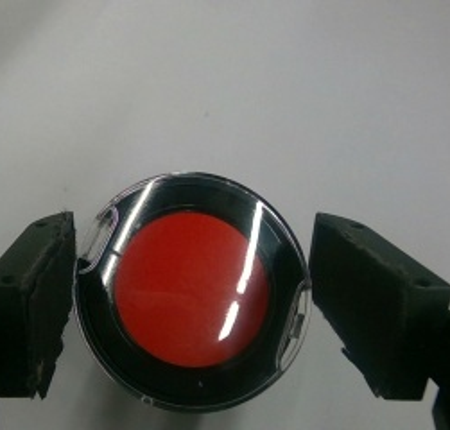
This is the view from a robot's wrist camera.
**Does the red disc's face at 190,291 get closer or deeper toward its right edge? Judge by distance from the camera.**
deeper

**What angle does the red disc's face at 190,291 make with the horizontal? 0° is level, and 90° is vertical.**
5°

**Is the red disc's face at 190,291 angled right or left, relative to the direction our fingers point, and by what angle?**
right by 6°

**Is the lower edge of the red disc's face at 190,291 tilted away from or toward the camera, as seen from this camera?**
toward

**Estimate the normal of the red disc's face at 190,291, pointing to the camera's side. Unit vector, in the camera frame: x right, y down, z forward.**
[0.24, -0.34, -0.91]

